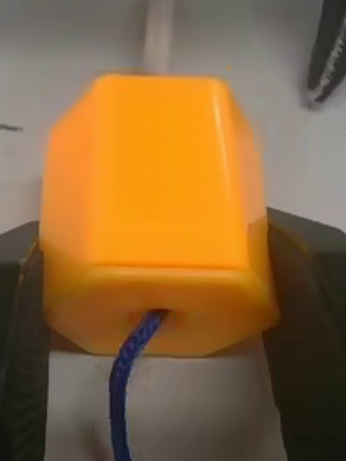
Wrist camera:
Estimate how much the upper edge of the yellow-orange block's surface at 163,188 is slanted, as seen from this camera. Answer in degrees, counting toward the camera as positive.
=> -32
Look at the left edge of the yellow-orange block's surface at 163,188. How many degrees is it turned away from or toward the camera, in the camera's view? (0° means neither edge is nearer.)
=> Toward by 6 degrees
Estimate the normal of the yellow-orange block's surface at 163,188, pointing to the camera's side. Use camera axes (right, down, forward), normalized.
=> x=0.10, y=-0.48, z=-0.87
